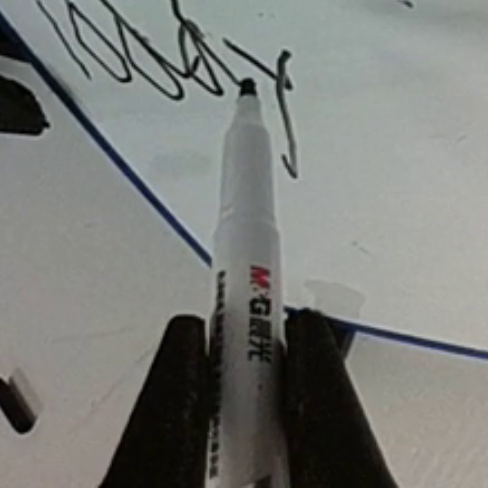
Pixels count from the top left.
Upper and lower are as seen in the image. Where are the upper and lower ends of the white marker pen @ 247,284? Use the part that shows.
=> 251,81 and 244,487
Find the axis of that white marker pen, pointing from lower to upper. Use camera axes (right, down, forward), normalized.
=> x=0.02, y=-0.73, z=0.69
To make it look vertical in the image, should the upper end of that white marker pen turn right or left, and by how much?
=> Turn it 1° left.
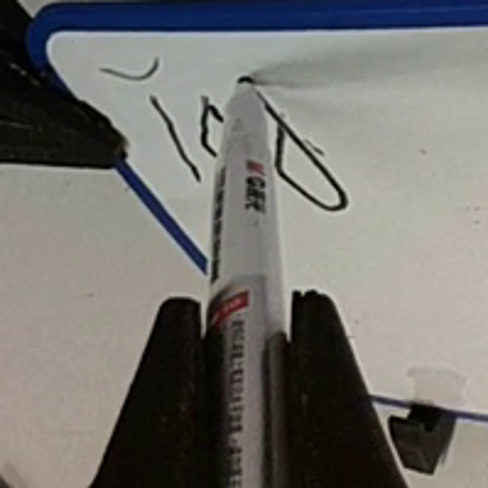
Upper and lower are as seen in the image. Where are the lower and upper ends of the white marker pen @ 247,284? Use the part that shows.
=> 253,487 and 241,82
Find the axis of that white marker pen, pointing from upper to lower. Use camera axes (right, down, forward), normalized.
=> x=0.01, y=0.55, z=-0.84
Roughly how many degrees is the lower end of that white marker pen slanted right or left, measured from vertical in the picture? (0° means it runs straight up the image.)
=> 2° right.
